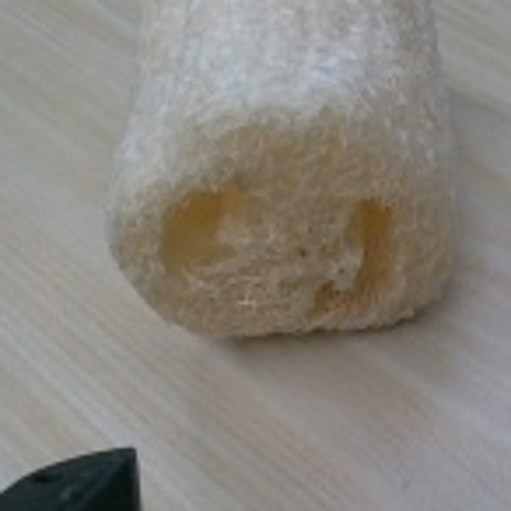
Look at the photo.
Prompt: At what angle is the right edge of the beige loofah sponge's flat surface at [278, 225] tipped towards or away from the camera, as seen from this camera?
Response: away from the camera by 7 degrees

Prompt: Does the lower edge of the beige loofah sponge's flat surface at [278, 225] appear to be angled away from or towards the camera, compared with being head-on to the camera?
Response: away from the camera

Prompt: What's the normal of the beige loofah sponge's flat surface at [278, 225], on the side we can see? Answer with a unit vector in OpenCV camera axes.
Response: [0.07, 0.76, -0.64]

